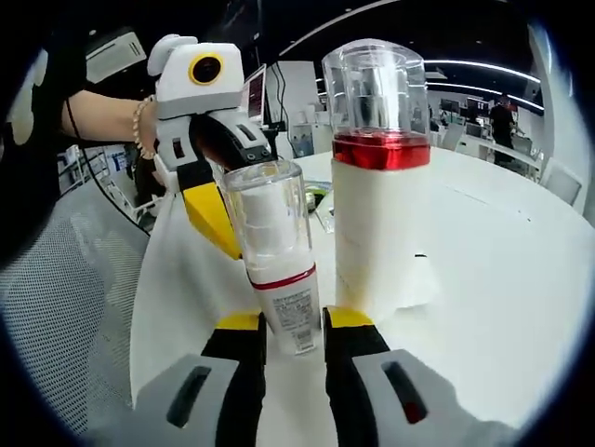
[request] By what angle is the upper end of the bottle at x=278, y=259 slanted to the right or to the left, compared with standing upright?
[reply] 1° right
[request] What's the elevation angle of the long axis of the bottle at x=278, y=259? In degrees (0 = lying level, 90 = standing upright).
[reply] 84°
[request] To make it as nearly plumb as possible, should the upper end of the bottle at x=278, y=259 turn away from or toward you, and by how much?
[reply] turn it 6° toward me
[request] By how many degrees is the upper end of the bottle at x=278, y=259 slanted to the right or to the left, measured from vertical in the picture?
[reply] 12° left
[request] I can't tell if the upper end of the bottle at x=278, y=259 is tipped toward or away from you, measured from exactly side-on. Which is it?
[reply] toward
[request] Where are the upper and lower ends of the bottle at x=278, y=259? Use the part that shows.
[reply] x=259, y=164 and x=301, y=353
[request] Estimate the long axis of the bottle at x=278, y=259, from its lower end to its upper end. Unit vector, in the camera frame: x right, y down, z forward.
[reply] x=-0.13, y=-0.91, z=-0.40
